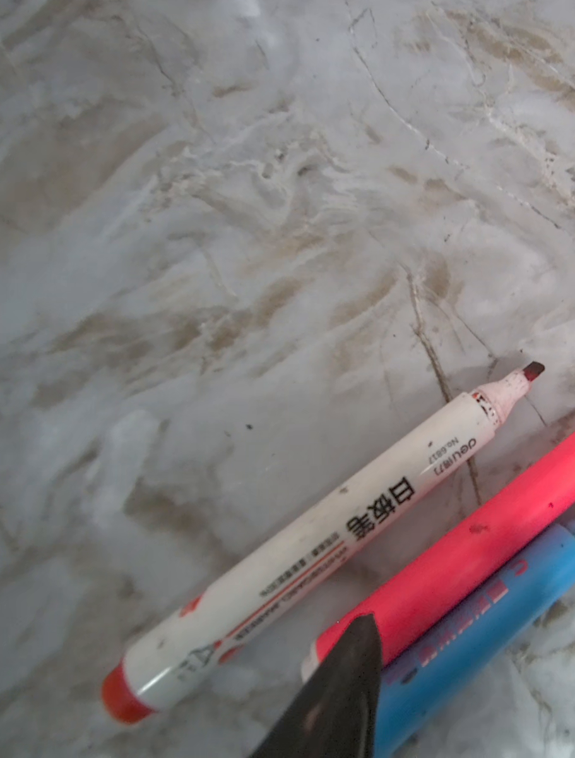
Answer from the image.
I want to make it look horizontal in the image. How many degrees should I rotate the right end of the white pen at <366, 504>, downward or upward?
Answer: turn it downward by 39°
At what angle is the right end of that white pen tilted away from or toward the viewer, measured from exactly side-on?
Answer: toward the viewer by 5°
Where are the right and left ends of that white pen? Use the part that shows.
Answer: <541, 364> and <108, 710>
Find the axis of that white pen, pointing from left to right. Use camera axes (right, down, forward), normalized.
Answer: x=0.83, y=-0.56, z=-0.05
